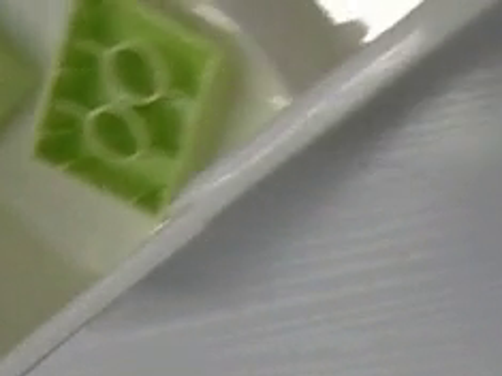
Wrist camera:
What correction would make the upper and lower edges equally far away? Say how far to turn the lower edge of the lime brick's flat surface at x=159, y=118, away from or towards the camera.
Turn it 3 degrees towards the camera

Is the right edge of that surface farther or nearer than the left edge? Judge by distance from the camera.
Nearer

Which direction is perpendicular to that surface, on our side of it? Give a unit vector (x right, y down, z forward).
x=-0.25, y=0.11, z=-0.96

